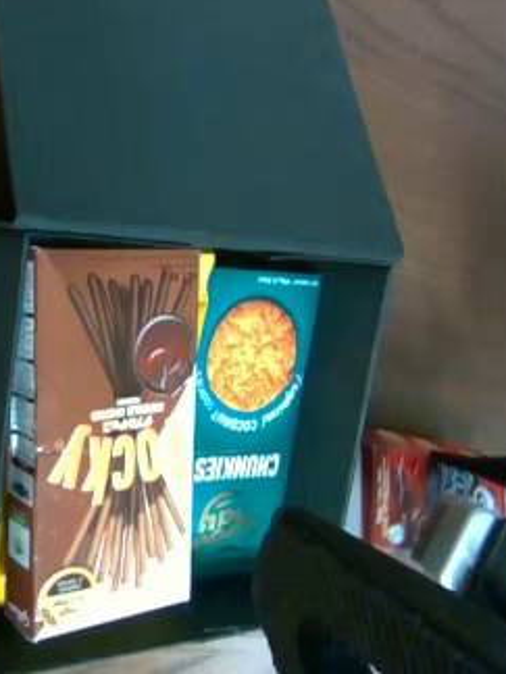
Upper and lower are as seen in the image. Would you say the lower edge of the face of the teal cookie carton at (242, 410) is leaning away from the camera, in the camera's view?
Yes.
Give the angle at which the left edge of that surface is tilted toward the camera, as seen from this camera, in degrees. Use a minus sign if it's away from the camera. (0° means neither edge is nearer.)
45
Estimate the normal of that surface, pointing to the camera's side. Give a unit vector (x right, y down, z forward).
x=0.69, y=0.19, z=-0.69
